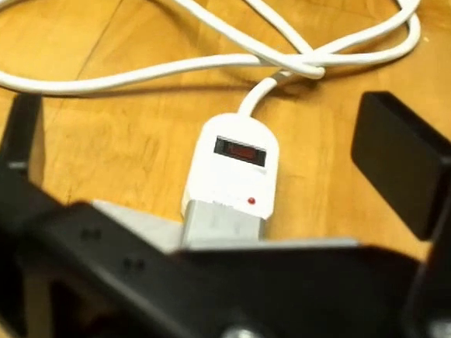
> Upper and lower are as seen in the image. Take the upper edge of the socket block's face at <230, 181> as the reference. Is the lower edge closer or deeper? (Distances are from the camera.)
closer
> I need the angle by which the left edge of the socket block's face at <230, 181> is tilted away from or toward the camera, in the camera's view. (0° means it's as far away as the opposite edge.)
14 deg toward
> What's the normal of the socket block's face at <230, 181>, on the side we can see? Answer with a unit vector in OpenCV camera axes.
[0.19, -0.63, -0.75]
